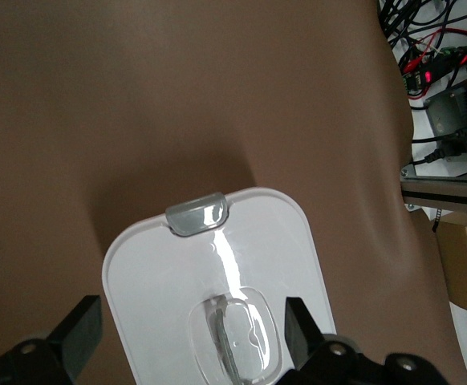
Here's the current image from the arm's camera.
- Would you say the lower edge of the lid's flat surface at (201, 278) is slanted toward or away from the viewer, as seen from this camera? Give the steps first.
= Normal (right, down, forward): [0.22, 0.10, -0.97]
Result: Away from the viewer.
